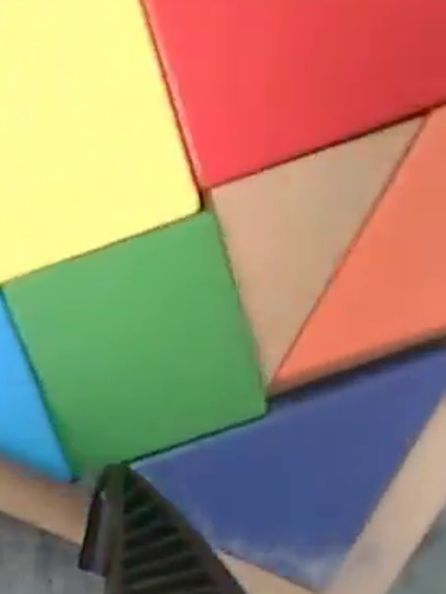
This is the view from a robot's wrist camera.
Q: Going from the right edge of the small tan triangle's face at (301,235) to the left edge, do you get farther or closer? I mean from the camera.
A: Closer.
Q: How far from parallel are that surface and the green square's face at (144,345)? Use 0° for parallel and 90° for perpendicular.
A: 1 deg.
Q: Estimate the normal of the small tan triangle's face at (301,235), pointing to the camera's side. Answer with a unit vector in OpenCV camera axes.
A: (0.36, 0.10, -0.93)
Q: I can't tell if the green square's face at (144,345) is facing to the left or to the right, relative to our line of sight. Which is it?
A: Right.
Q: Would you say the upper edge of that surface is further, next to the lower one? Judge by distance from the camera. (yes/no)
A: No.
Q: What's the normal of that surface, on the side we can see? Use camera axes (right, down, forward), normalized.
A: (0.35, 0.11, -0.93)
